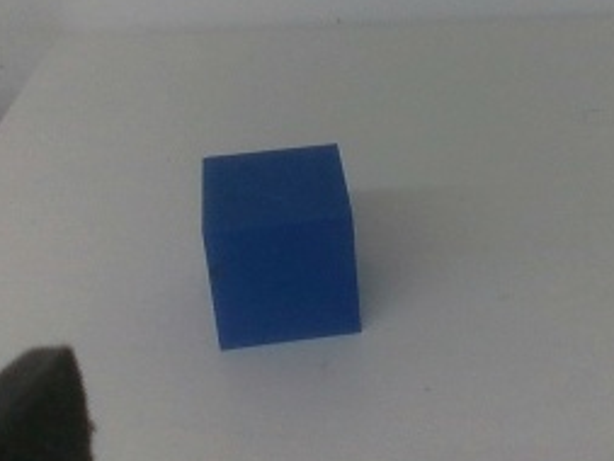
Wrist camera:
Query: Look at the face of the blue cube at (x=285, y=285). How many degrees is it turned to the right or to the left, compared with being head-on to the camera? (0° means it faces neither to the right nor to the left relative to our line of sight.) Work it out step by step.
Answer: Normal (right, down, forward): x=0.07, y=0.63, z=-0.78
Result: 4 degrees to the right
